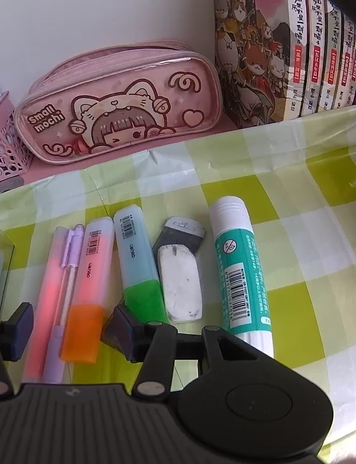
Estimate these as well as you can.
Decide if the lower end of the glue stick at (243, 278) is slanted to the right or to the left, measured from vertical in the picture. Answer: To the right.
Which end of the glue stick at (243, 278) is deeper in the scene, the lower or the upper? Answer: The upper end.
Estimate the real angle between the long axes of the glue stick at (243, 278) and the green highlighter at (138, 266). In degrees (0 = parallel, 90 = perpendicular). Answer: 10 deg.
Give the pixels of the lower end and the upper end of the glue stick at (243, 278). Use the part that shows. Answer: (254, 361) and (221, 197)
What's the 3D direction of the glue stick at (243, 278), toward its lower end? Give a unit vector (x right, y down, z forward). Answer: (0.10, 0.77, -0.63)
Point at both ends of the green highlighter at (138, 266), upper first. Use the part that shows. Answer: (126, 206) and (147, 327)
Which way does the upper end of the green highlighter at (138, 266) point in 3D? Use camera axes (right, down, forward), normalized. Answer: (-0.25, -0.71, 0.66)
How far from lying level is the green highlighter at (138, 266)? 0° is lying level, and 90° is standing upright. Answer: 4 deg.
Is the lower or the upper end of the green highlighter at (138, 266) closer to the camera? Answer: The lower end.
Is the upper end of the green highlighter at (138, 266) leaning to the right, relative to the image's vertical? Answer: No.
